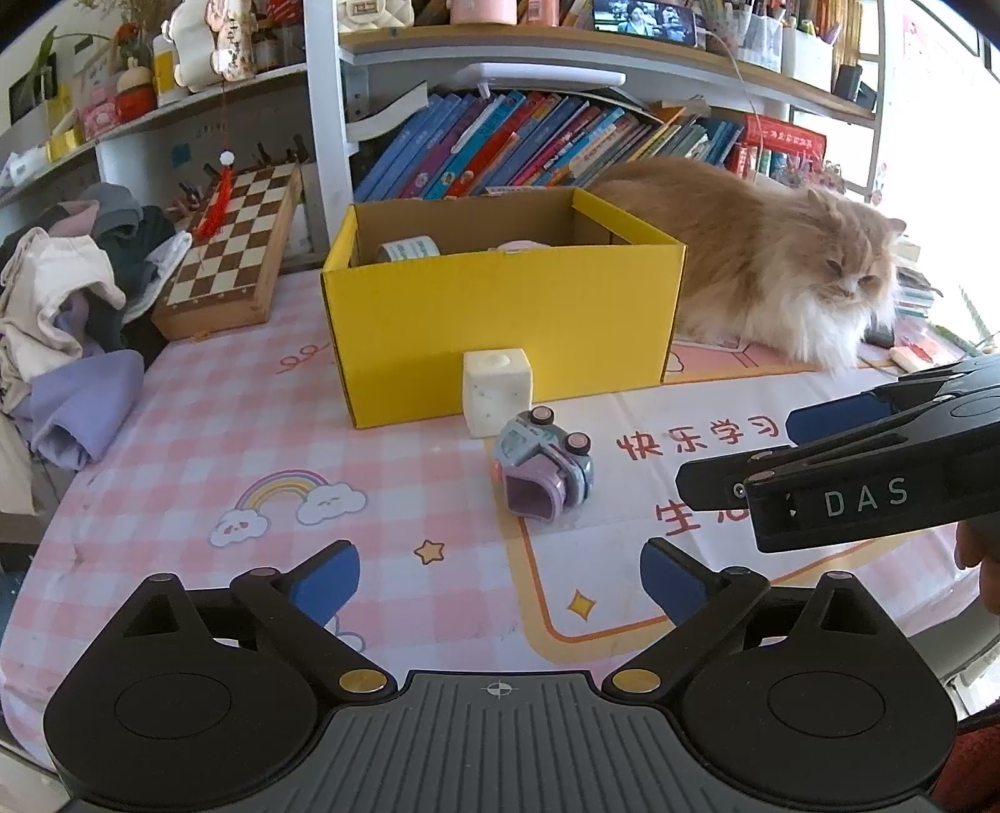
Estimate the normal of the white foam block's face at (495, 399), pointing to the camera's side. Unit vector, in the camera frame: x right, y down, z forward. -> (0.18, 0.58, -0.79)
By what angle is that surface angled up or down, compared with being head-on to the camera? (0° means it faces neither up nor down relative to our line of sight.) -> 36 deg down.
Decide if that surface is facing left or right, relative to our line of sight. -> Right.
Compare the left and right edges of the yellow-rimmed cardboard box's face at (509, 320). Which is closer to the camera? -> The left edge.
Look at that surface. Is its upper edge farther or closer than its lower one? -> Closer.
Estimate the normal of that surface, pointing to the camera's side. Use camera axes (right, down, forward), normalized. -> (0.21, 0.59, -0.78)
